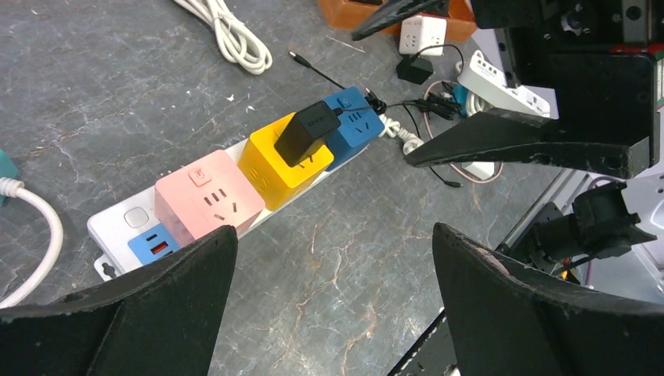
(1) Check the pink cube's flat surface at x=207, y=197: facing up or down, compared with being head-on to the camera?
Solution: up
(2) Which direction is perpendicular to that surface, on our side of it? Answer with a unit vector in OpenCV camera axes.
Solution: (0.43, -0.39, -0.81)
